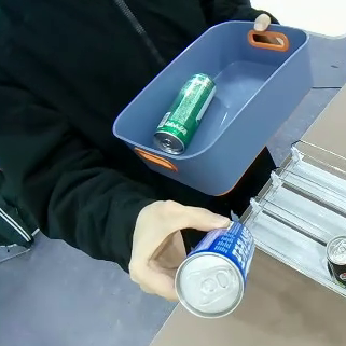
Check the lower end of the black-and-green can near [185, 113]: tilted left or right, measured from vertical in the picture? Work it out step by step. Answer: Ends: lower [164, 151]; upper [208, 76]
Result: Left.
